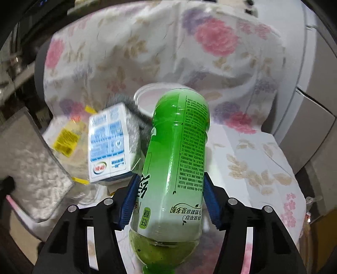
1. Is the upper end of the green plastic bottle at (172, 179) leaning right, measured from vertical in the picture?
yes
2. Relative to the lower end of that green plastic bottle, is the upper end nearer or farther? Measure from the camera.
farther
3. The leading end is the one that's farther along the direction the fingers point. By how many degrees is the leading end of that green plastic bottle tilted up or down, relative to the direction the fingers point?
49 deg up
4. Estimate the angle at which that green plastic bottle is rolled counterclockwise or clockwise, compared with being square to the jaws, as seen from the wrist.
12 deg clockwise
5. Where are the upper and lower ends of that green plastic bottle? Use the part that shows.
(185, 85) and (156, 270)
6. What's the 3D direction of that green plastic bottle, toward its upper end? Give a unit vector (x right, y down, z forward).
x=0.16, y=-0.87, z=0.47
